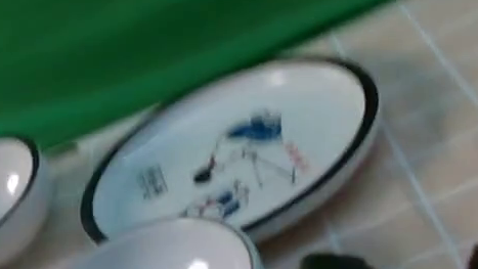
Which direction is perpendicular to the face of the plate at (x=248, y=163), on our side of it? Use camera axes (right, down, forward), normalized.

[-0.42, -0.76, -0.49]

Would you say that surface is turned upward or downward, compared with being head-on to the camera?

Upward.

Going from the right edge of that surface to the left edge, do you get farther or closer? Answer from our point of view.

Farther.

